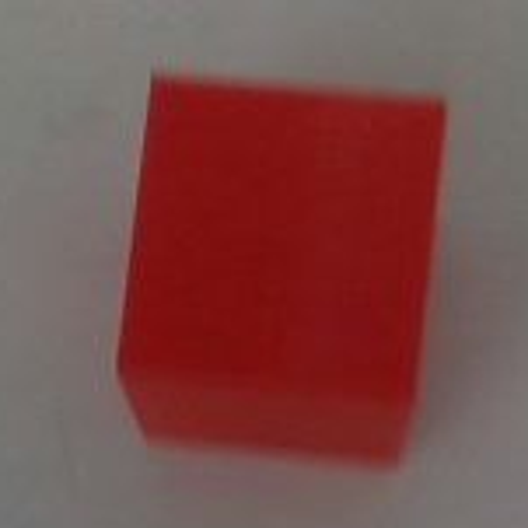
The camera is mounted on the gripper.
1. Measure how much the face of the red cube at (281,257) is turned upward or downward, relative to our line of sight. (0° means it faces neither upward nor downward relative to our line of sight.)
6 degrees upward
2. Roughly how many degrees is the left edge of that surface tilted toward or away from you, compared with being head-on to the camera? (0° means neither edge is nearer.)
1 degree toward me
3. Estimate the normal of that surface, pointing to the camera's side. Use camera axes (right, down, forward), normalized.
(0.01, -0.11, -0.99)
